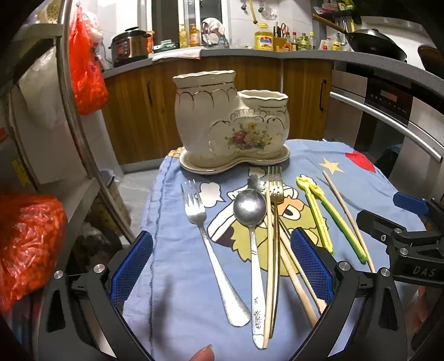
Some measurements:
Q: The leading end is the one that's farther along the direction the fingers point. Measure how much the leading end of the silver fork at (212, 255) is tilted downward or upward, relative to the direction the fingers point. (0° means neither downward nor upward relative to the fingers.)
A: up by 22 degrees
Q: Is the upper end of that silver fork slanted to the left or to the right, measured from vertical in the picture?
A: left
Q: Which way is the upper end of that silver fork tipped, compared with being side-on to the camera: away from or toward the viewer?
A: away
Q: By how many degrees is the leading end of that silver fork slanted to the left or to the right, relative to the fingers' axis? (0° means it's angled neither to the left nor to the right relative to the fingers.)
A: left by 21 degrees
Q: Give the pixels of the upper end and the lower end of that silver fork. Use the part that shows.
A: (186, 181) and (242, 325)
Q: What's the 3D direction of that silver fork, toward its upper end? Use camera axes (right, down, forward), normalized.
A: [-0.34, -0.56, 0.76]
